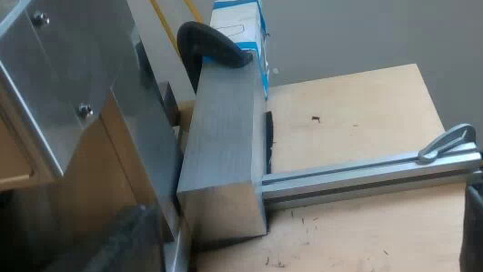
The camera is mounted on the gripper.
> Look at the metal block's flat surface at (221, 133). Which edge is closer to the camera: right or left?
Right
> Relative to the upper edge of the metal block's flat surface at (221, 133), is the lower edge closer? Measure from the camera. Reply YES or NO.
YES
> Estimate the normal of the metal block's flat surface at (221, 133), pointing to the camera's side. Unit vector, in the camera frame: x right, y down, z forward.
x=-0.22, y=-0.80, z=-0.56
